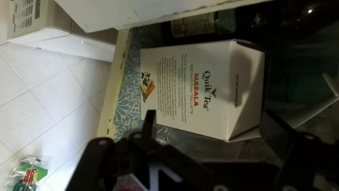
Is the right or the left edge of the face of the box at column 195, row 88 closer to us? right
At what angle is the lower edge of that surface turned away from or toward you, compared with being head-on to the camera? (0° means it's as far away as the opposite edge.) 5 deg away
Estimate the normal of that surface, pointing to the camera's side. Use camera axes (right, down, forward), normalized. x=-0.66, y=0.10, z=-0.74
